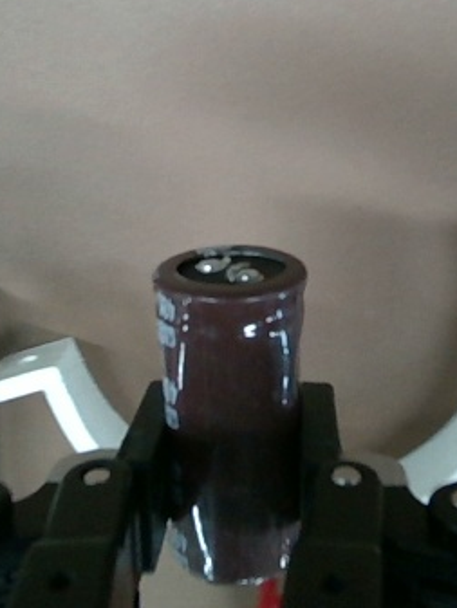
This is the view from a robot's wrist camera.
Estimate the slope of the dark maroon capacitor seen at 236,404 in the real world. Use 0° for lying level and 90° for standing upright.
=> 5 deg.
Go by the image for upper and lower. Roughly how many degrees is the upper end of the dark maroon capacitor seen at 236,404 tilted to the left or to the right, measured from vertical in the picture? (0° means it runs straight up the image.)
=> 1 deg to the left.
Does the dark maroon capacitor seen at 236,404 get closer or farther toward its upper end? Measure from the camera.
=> Closer.
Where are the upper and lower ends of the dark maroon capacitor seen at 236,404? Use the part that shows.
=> 233,247 and 239,582
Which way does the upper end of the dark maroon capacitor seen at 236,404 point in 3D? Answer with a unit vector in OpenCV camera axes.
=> (-0.02, -0.94, -0.34)
